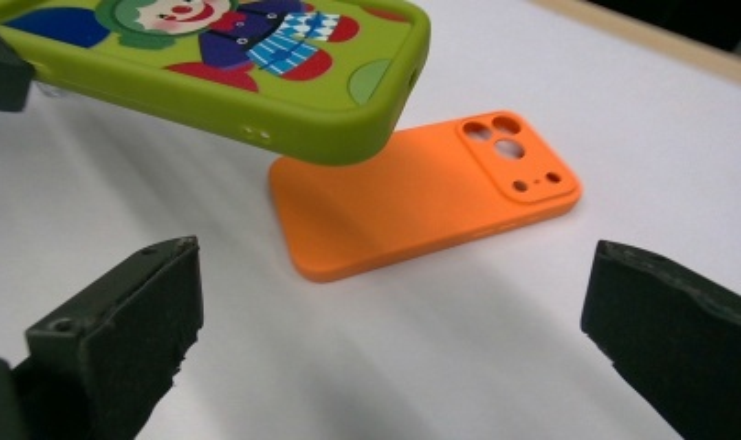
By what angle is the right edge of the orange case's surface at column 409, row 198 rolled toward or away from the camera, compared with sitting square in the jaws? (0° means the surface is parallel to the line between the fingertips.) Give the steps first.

Normal (right, down, forward): x=0.05, y=-0.60, z=-0.80
Line between the fingertips: x=1.00, y=0.01, z=0.05
Result: 0°.

